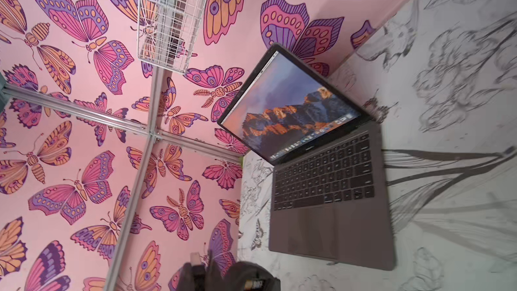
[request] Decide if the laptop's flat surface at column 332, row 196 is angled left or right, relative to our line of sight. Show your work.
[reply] Normal (right, down, forward): [-0.88, -0.25, -0.40]
Result: Left.
